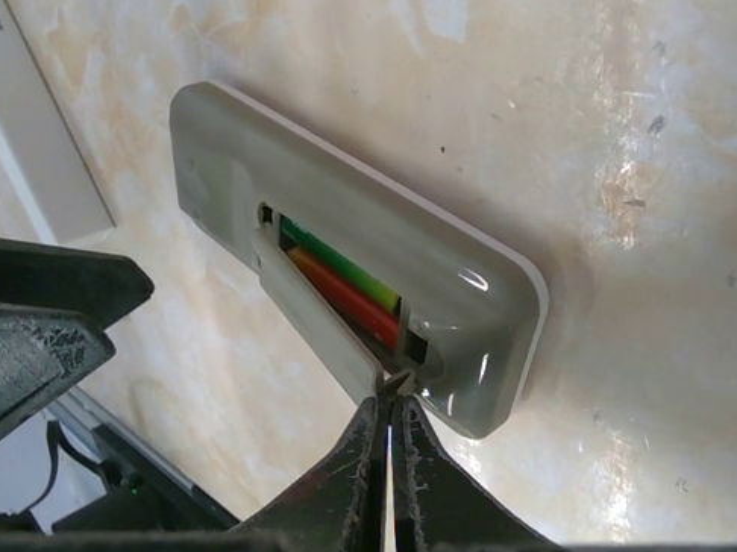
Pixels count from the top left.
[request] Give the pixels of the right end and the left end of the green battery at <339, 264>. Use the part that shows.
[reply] <398, 307> and <279, 220>
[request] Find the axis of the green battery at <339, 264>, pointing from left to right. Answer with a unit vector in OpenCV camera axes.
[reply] x=0.67, y=0.48, z=-0.56
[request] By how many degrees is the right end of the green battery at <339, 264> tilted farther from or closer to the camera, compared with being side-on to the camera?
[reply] 37° closer
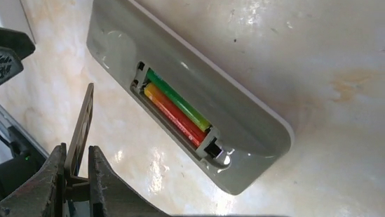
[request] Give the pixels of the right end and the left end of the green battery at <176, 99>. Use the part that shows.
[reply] <207, 128> and <147, 71>
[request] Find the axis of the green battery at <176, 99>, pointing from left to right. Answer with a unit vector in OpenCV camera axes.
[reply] x=0.68, y=0.67, z=-0.31
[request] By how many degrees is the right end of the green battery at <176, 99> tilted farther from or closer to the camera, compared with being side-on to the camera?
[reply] 22° closer
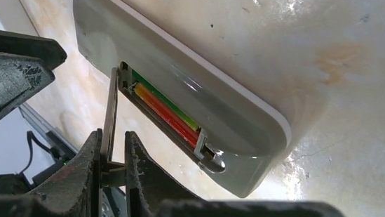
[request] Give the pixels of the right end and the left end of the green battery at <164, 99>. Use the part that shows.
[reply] <198, 129> and <131, 71>
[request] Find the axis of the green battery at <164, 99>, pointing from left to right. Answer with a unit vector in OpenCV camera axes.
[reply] x=0.70, y=0.59, z=-0.40
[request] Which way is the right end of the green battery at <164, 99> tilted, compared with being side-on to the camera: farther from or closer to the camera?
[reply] closer
